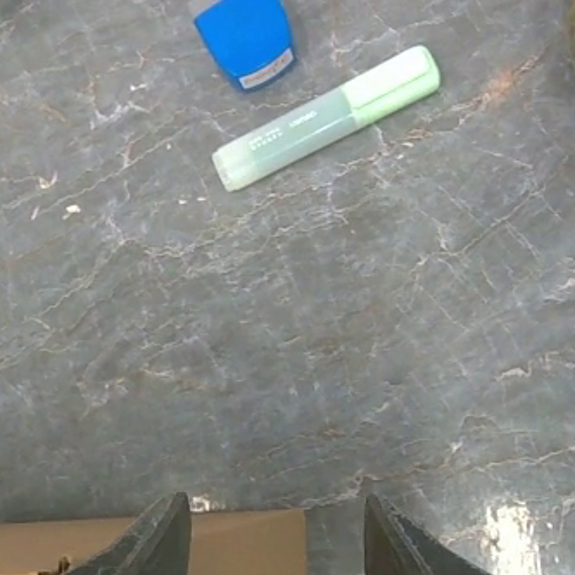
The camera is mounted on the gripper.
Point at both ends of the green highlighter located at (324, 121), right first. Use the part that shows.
(437, 66) and (218, 173)

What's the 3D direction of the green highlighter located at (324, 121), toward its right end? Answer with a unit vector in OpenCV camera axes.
x=0.91, y=-0.40, z=-0.12

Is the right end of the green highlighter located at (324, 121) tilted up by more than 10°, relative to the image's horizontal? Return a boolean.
True

